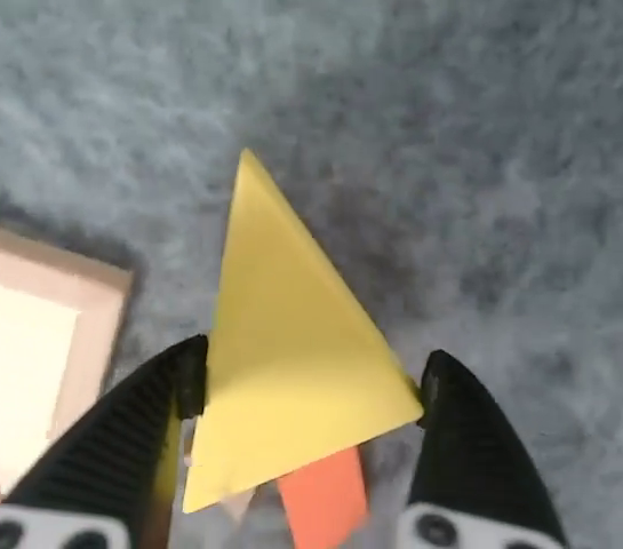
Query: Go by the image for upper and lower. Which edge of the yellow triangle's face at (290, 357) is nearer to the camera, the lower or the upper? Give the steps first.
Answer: Normal (right, down, forward): [-0.07, 0.35, -0.93]
Result: The upper edge.
